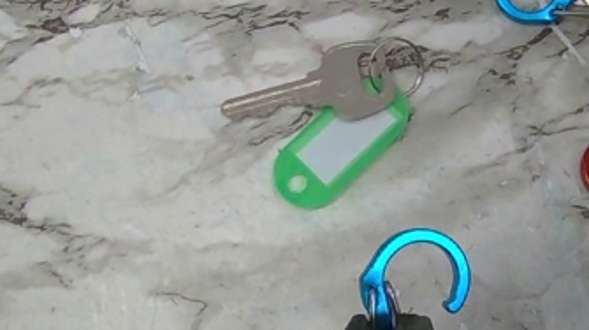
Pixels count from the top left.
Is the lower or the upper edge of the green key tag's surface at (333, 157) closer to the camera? Lower.
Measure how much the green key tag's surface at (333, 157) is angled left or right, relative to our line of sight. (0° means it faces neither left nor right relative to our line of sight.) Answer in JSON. {"direction": "left", "degrees": 7}
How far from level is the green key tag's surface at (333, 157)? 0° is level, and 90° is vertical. 3 deg.
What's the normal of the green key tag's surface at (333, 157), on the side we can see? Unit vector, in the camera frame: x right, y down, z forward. [-0.17, -0.21, -0.96]
